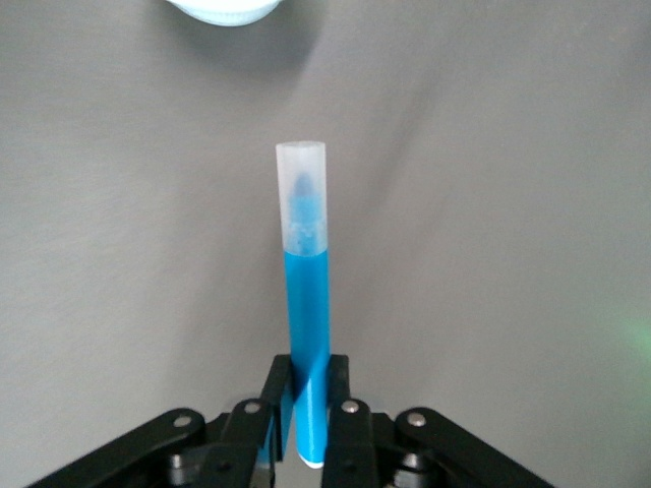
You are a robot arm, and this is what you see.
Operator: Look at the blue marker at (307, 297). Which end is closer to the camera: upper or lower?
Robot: Upper
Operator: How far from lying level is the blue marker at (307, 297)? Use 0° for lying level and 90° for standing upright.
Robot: 8°
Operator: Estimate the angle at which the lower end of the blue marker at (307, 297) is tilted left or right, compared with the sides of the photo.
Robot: Right by 2°
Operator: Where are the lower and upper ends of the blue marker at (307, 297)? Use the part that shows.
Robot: (313, 467) and (303, 142)
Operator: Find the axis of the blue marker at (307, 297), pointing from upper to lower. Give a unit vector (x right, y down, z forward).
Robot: x=0.01, y=0.96, z=0.28
